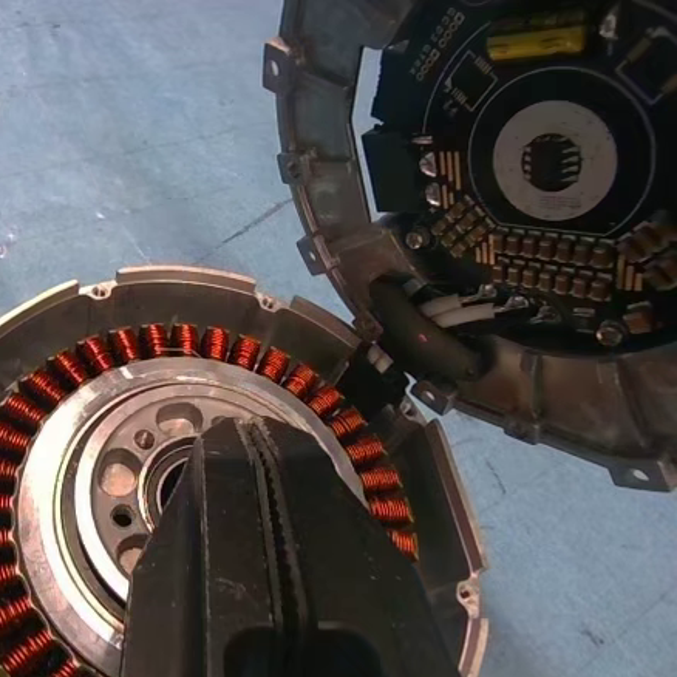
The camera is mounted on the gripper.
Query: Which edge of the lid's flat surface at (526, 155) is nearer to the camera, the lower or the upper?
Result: the upper edge
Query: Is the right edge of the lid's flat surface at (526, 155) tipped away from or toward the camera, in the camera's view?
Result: toward the camera
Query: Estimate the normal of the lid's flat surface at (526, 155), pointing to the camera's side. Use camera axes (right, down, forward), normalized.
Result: [-0.63, 0.45, -0.63]
